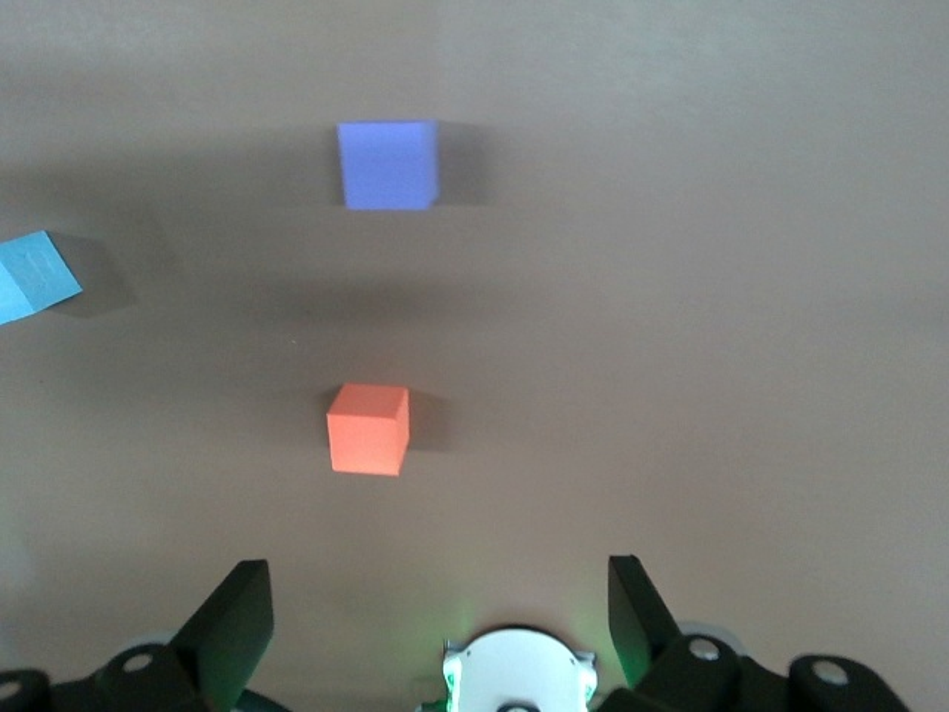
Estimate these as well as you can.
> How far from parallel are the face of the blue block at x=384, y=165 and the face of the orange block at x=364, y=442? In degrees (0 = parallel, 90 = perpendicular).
1 degree
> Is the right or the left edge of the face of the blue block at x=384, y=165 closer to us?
right
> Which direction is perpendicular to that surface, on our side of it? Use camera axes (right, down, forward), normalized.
[-0.08, 0.38, -0.92]
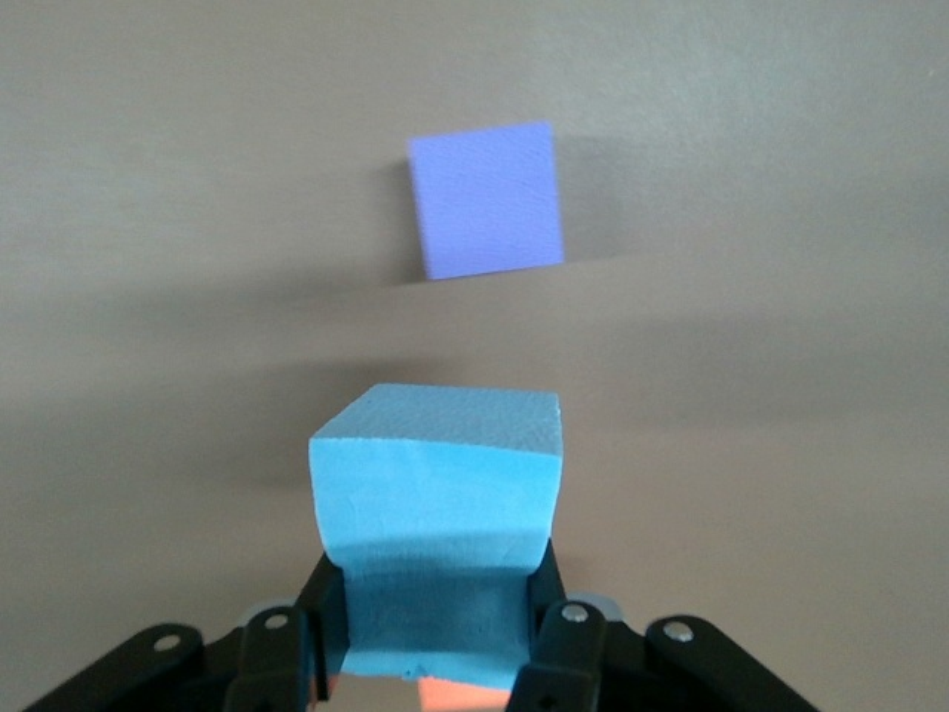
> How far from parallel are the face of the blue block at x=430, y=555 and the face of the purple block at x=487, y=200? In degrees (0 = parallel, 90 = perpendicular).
7 degrees
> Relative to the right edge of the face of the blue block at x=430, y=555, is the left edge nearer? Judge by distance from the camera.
no
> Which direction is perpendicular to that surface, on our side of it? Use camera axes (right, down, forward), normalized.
[-0.12, 0.16, -0.98]
